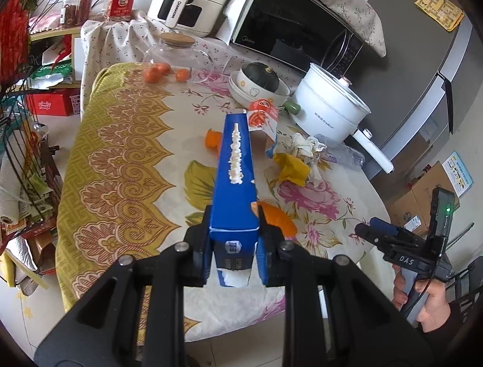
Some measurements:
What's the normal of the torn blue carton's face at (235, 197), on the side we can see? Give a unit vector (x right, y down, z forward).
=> [0.04, -0.68, -0.73]
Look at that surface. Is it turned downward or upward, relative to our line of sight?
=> Up.
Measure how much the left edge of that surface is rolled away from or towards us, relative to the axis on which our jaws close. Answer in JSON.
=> {"direction": "none", "degrees": 0}
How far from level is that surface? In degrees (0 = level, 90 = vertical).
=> 22°.
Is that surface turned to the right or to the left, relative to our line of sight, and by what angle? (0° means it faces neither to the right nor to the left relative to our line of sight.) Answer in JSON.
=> {"direction": "right", "degrees": 1}
